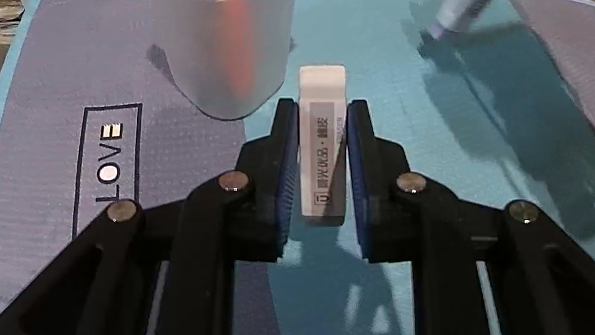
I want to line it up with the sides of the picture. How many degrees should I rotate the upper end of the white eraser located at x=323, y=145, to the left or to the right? Turn it 1 degree right.
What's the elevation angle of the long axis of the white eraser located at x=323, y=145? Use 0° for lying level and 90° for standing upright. 23 degrees.
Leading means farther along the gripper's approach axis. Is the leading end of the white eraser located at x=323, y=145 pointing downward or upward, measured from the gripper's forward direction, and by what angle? 52 degrees up.
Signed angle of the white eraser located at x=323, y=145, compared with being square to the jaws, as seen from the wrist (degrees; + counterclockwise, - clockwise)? 2
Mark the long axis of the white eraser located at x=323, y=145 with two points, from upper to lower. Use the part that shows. x=321, y=64 and x=324, y=224
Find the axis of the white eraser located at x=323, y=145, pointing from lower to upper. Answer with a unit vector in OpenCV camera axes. [-0.01, -1.00, -0.01]
